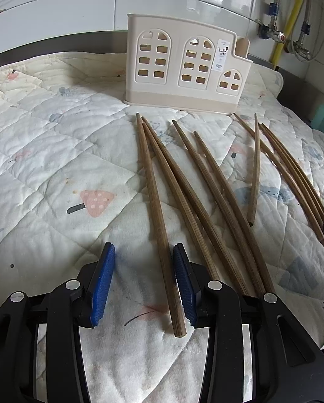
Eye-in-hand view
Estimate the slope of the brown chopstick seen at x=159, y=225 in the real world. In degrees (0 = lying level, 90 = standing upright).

0 degrees

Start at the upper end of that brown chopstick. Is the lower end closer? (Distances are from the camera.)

Yep

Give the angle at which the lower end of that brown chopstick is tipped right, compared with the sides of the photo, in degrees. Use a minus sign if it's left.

11

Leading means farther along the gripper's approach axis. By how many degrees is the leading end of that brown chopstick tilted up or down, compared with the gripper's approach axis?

38 degrees up

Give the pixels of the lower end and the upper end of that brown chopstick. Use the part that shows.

x=179, y=337 and x=137, y=113

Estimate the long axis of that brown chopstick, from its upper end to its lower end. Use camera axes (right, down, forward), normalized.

(0.18, 0.80, -0.57)

